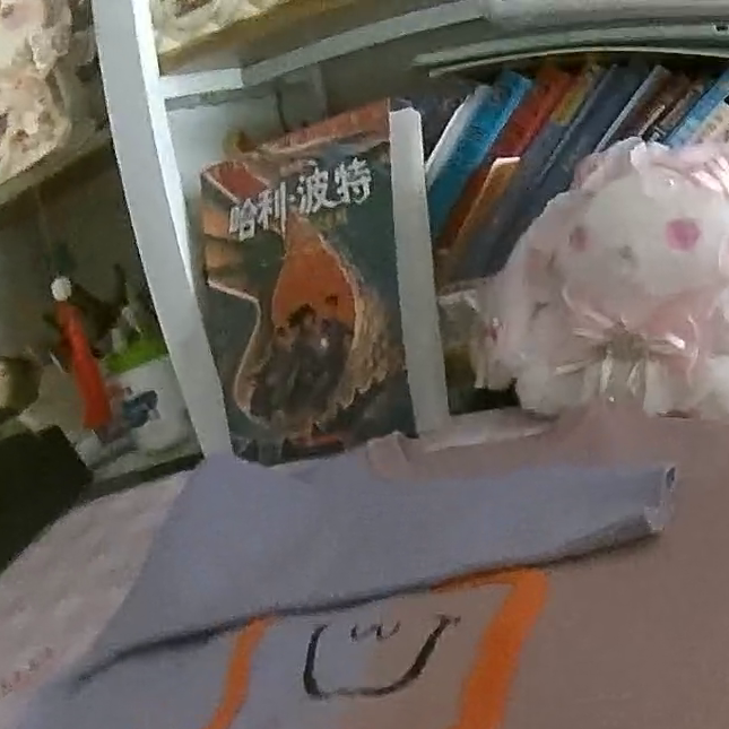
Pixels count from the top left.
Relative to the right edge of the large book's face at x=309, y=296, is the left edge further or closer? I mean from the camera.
further
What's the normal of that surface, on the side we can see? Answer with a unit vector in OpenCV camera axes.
(-0.56, 0.12, -0.82)
